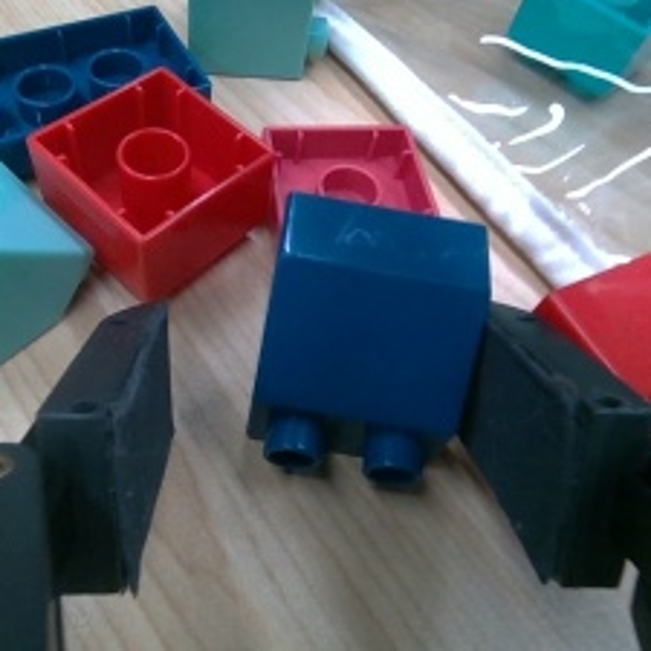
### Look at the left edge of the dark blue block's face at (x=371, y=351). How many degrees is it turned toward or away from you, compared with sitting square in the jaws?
5 degrees away from me

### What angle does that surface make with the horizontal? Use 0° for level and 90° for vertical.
47 degrees

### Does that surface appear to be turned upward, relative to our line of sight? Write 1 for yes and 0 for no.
0

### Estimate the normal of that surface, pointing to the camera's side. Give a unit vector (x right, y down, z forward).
(0.01, 0.26, -0.97)

